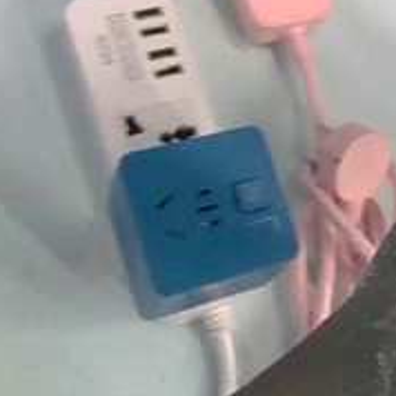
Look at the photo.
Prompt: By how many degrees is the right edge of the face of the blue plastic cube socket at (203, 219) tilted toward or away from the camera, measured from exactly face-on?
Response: away by 7°

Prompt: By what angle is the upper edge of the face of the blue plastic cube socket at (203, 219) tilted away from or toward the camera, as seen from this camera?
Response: away by 13°

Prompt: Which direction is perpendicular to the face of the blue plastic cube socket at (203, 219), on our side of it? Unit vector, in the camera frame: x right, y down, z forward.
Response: (0.11, -0.25, -0.96)

